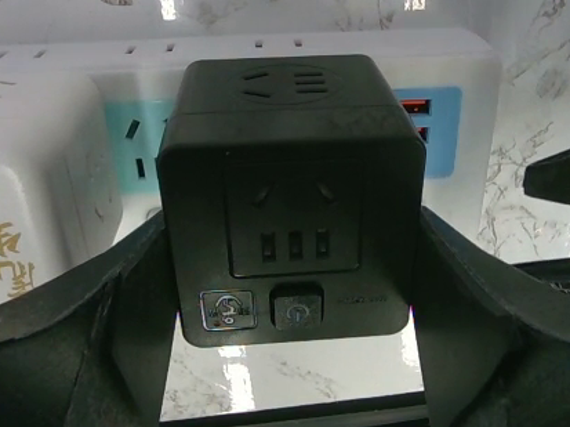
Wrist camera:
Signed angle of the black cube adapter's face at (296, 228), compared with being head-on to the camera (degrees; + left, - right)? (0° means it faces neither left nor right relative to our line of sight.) -5
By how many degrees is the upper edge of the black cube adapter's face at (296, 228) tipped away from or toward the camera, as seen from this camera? 34° toward
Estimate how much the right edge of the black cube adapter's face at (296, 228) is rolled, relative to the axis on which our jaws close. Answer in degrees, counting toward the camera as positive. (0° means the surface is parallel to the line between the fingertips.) -5
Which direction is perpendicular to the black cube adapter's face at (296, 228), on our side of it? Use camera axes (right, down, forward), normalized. (0.05, 0.53, -0.85)
